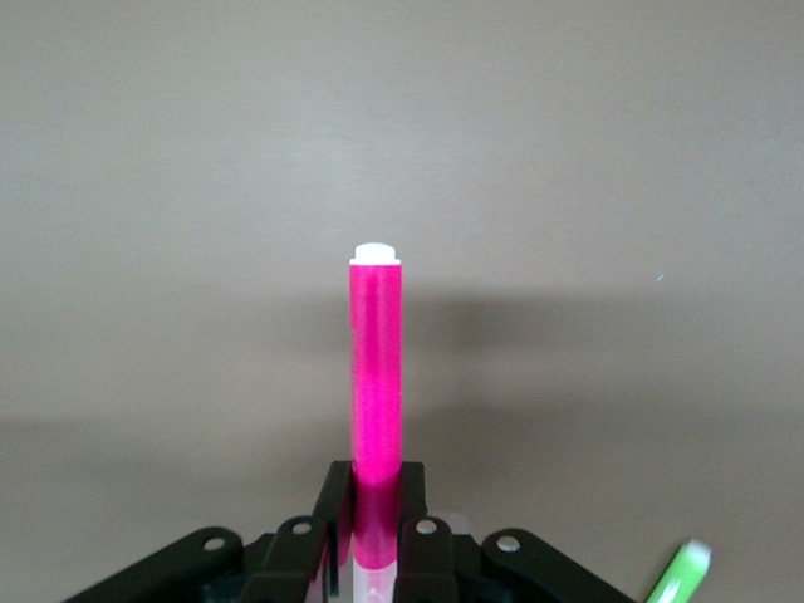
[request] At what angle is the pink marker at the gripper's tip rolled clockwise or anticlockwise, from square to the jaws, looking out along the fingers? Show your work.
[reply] Ends: lower (378, 569); upper (376, 244)
Axis, upper to lower (right, down, forward): (-0.01, 0.98, 0.17)
Fingers: (0.01, -0.08, 1.00)
Result: 2 degrees clockwise
